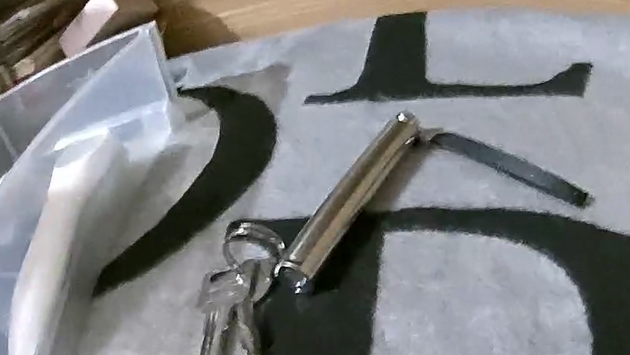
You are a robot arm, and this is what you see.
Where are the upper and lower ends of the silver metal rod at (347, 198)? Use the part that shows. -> (414, 116) and (284, 284)
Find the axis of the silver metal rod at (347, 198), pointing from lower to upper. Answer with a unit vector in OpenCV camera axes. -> [0.51, -0.60, 0.61]
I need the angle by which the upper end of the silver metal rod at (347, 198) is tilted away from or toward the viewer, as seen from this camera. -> 41 degrees away
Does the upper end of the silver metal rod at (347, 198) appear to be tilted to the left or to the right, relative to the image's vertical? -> right
